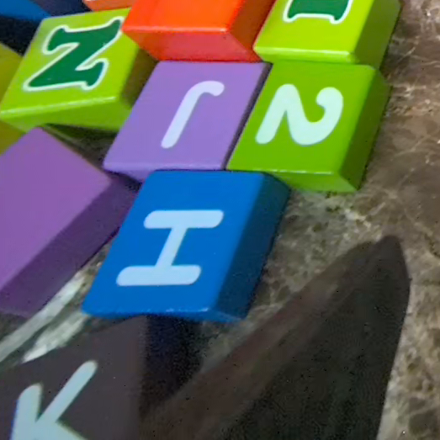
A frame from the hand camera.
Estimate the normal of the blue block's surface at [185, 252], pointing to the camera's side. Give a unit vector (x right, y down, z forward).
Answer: x=-0.48, y=-0.32, z=-0.82
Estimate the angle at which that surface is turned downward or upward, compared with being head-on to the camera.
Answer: 20° upward.
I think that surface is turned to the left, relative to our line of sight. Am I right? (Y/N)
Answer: Y
